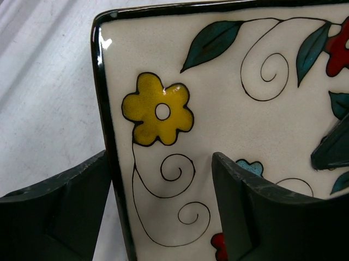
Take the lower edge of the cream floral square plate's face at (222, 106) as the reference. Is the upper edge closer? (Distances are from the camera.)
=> yes
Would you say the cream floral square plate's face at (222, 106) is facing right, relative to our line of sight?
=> yes
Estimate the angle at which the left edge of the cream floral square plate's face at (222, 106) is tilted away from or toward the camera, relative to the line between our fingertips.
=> 12 degrees toward
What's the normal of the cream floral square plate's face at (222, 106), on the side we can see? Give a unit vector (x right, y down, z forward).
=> x=0.21, y=0.25, z=-0.94
